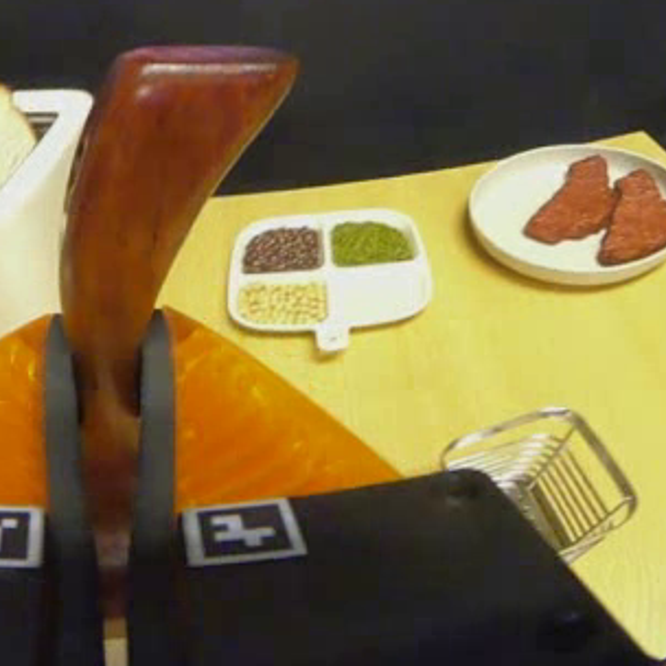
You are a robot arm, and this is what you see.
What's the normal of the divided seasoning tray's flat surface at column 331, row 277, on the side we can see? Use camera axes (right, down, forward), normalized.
[-0.04, -0.68, -0.73]

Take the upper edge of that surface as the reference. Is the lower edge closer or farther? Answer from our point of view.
Closer.

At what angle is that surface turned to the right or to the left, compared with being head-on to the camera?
Left by 5°.

